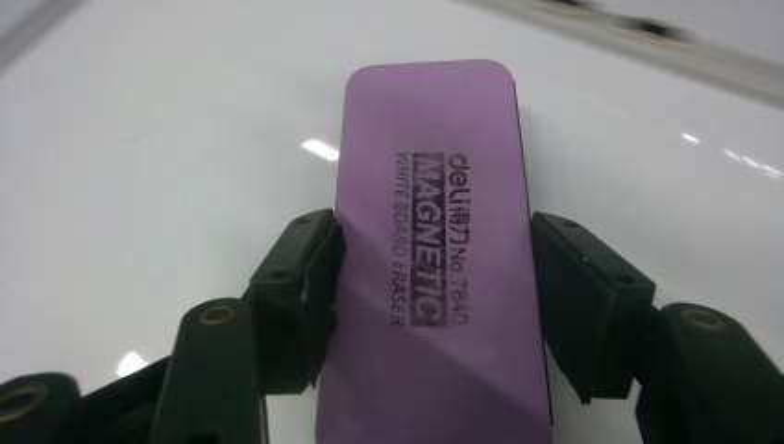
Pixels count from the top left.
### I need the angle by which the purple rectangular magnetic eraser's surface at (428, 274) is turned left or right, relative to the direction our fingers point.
8 deg left

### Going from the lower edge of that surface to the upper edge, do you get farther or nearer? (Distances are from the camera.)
Farther

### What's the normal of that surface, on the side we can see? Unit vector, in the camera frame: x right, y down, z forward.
x=-0.10, y=-0.34, z=-0.94

